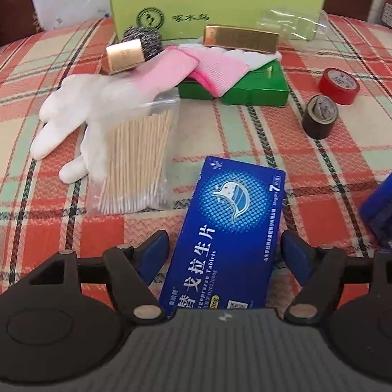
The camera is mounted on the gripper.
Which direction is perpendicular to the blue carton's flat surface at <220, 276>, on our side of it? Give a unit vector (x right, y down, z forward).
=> x=-0.01, y=-0.56, z=-0.83
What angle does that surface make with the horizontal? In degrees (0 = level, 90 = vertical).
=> 4°
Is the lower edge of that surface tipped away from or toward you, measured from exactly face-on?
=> toward me
